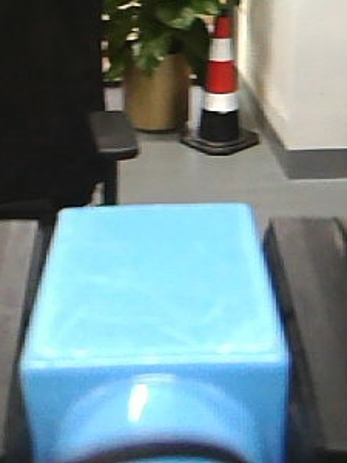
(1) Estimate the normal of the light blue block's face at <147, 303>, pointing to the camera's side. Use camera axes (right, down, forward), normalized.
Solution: x=0.02, y=-0.83, z=-0.55
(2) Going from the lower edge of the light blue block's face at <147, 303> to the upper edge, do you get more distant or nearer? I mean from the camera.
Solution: more distant
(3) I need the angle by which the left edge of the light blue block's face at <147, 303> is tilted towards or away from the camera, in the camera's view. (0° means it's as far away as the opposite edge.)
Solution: 0°
